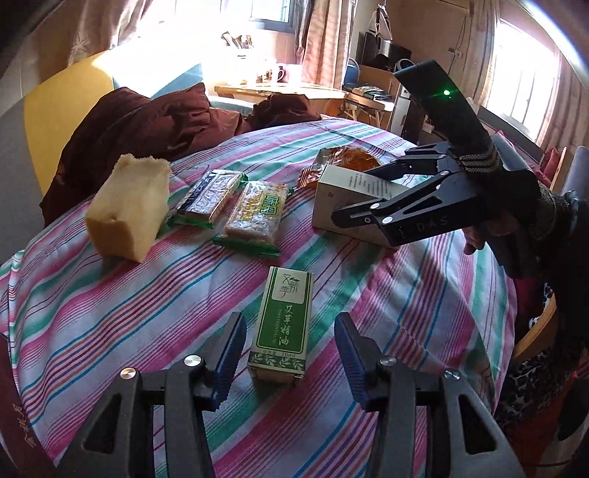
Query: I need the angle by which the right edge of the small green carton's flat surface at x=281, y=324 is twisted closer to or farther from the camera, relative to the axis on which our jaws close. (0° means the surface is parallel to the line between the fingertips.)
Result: 3° farther
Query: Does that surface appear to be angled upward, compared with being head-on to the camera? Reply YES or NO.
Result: YES
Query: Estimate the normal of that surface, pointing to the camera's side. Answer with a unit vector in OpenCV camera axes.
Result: x=0.08, y=-0.73, z=-0.68
